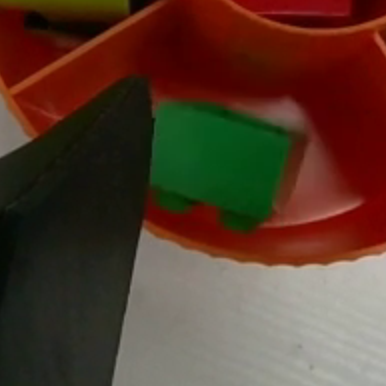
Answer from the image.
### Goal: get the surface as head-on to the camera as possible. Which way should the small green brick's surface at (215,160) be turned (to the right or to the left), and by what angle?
turn it left by 1 degree

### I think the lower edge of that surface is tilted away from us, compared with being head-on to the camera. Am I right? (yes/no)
no

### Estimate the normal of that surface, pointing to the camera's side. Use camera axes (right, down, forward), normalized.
[-0.01, -0.15, -0.99]

